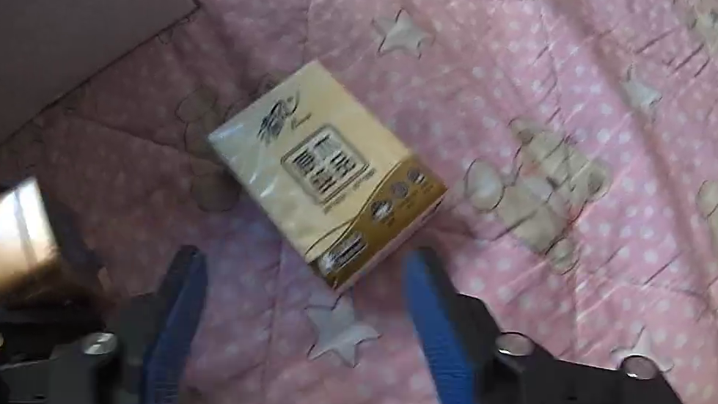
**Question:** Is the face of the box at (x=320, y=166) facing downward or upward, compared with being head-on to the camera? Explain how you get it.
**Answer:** Normal (right, down, forward): [-0.04, -0.29, -0.96]
Result: upward

